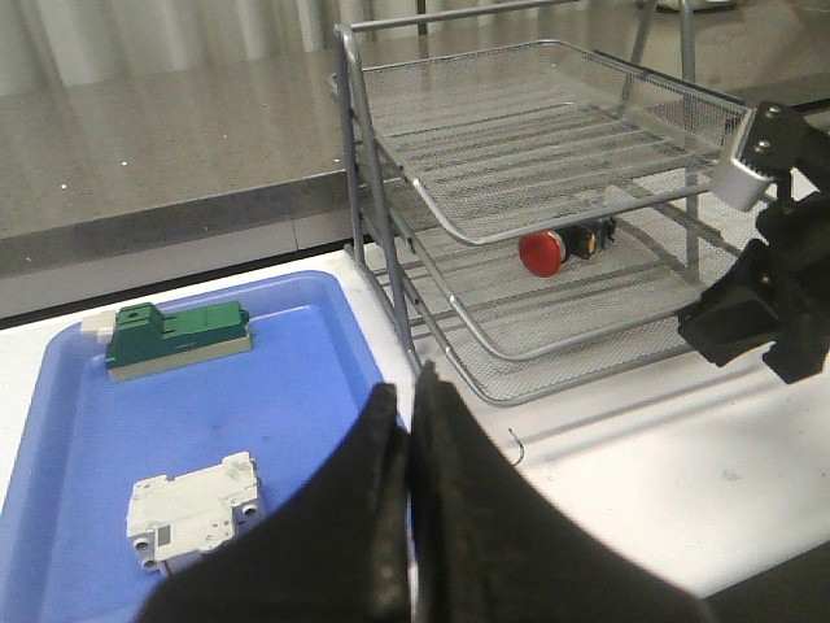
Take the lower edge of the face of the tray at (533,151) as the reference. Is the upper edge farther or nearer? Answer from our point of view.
farther

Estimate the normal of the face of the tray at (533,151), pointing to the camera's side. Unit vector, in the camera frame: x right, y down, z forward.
x=-0.09, y=-0.81, z=-0.57

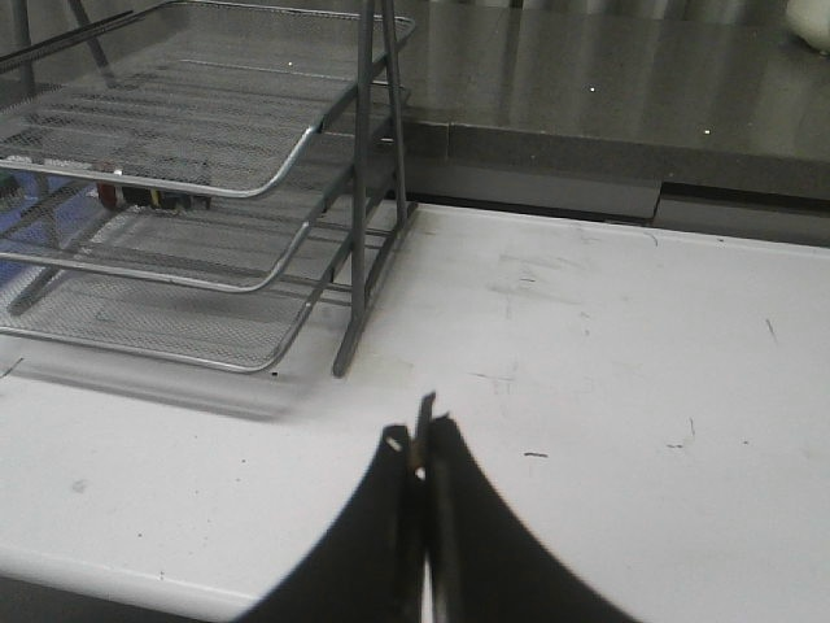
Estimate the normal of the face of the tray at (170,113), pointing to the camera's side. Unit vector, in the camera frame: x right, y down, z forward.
x=0.03, y=-0.80, z=-0.60

